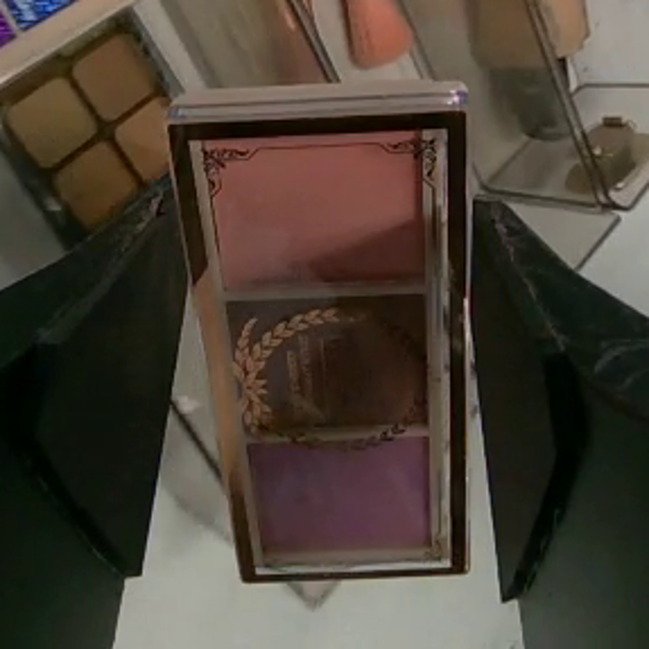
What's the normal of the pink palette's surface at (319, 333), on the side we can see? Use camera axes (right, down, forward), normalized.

[-0.03, 0.62, -0.78]

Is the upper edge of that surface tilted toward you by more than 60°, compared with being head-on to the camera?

Nope

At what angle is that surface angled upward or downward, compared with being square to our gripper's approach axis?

26° up

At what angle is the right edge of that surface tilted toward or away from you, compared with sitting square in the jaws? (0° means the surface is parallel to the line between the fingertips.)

1° away

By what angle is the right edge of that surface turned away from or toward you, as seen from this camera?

2° toward

